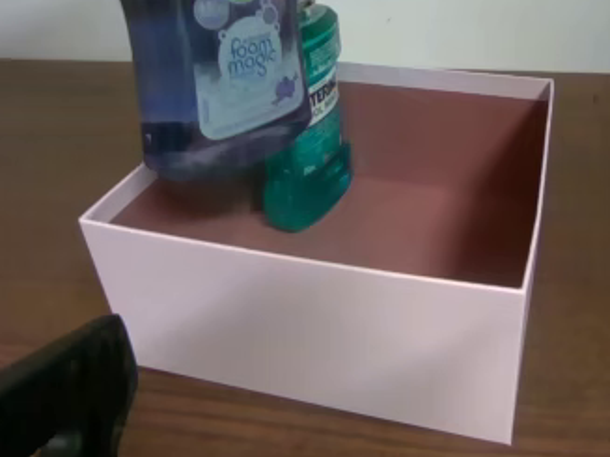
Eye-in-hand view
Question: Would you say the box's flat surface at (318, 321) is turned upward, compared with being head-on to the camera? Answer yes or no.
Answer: No

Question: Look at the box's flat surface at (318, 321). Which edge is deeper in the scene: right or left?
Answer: The left edge

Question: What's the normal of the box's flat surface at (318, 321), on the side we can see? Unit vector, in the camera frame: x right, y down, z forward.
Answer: x=-0.35, y=0.64, z=-0.68

